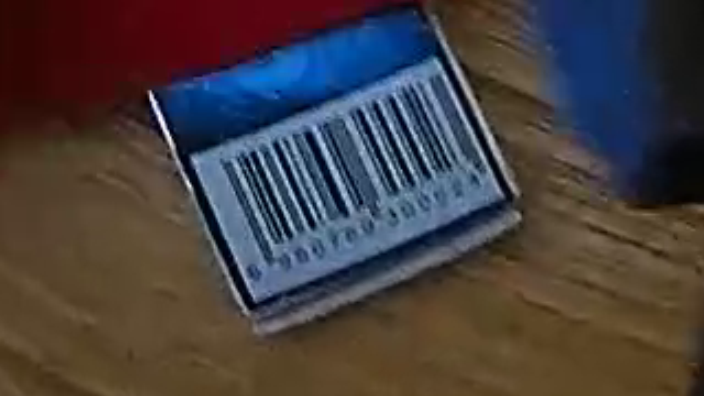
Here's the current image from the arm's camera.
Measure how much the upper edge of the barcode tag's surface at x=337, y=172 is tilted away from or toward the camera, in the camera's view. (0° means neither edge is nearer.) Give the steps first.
Normal (right, down, forward): x=0.13, y=0.07, z=-0.99
Result: 3° toward
